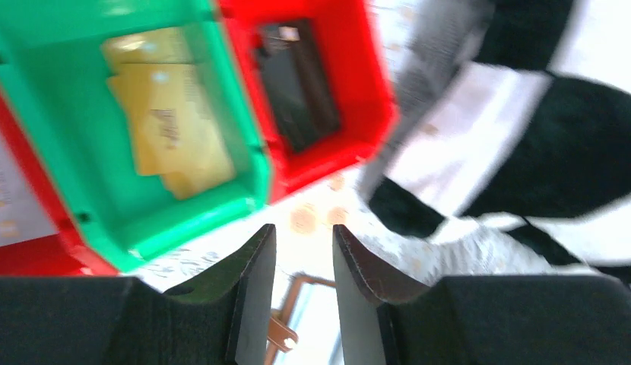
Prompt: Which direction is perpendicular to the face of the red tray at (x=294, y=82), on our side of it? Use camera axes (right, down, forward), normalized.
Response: [0.48, 0.10, -0.87]

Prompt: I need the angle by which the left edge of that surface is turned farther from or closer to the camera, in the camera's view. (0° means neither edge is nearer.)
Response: 25° closer

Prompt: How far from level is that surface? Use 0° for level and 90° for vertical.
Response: 4°

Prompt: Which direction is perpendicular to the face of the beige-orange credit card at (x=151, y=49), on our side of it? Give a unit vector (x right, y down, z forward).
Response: [0.44, 0.11, -0.89]

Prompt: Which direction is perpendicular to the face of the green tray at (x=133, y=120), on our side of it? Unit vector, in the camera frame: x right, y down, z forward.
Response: [0.41, 0.12, -0.90]

